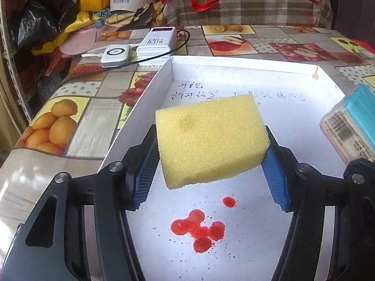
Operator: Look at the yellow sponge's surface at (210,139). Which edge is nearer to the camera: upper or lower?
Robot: Lower
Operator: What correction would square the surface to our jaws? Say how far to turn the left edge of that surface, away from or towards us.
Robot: Turn it away from us by 3°
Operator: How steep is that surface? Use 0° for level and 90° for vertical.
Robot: 24°
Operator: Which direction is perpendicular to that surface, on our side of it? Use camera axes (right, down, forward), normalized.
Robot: x=-0.04, y=-0.31, z=-0.95
